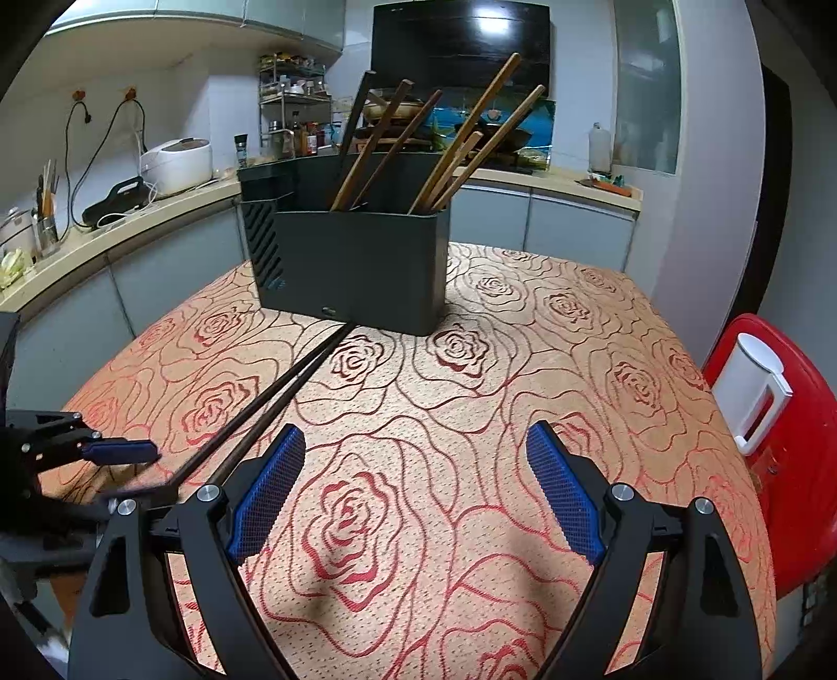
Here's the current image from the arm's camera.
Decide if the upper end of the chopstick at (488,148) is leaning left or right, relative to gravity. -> Right
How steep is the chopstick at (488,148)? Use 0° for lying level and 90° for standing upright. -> 55°
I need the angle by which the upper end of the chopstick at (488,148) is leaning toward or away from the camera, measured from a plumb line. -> 8° away
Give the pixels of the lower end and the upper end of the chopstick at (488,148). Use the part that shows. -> (433,212) and (545,87)
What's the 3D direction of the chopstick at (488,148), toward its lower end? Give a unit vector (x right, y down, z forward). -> (-0.60, 0.66, 0.46)
